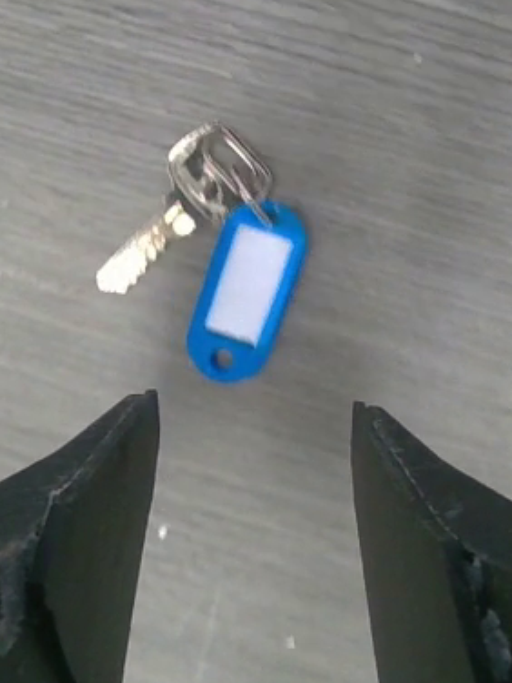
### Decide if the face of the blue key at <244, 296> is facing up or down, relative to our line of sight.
down

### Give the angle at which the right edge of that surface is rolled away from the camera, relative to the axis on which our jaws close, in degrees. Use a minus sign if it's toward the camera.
-5

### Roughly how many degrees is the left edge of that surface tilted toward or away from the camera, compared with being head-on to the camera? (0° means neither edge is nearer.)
7 degrees away

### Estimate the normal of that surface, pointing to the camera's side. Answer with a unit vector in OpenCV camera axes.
[-0.10, 0.23, -0.97]

